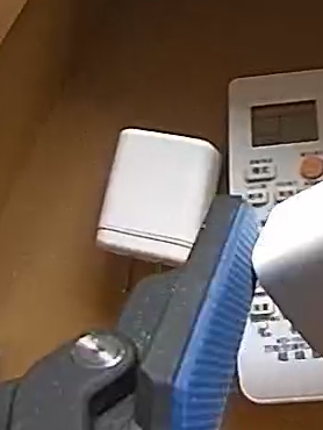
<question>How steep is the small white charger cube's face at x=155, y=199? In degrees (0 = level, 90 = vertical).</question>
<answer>3 degrees</answer>
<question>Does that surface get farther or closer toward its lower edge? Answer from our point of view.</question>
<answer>Closer</answer>
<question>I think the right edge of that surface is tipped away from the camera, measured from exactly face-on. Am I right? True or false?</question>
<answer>False</answer>
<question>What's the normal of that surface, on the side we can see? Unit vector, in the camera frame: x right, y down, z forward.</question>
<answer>x=-0.28, y=-0.20, z=-0.94</answer>
